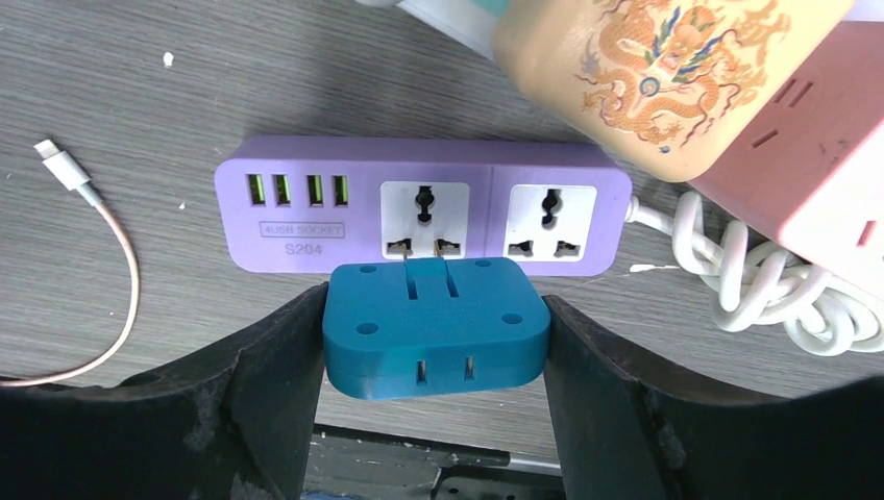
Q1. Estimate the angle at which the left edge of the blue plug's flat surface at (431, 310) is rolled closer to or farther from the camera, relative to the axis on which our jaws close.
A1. 1 degree closer to the camera.

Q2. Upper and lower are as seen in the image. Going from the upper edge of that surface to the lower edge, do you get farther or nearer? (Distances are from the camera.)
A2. Nearer.

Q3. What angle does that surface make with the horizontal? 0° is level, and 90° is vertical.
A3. 90 degrees.

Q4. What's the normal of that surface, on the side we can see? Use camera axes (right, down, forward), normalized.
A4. [0.02, -0.88, -0.48]

